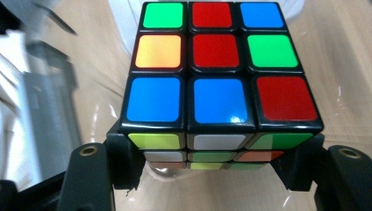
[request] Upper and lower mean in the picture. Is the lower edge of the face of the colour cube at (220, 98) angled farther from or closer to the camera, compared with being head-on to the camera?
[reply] Closer
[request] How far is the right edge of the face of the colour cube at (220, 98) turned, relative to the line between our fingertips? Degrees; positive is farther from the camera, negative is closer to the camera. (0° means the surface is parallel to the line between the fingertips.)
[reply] -1
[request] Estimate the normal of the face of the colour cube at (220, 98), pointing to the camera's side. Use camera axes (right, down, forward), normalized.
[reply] x=-0.01, y=-0.42, z=-0.91
